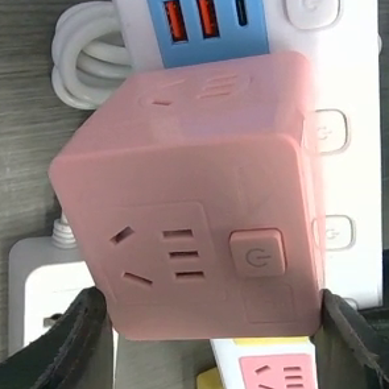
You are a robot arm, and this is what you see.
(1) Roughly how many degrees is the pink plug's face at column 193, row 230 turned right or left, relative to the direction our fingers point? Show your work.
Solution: Normal (right, down, forward): (-0.15, 0.49, -0.86)
Fingers: (0.04, -0.72, 0.69)
Result: 6 deg left.
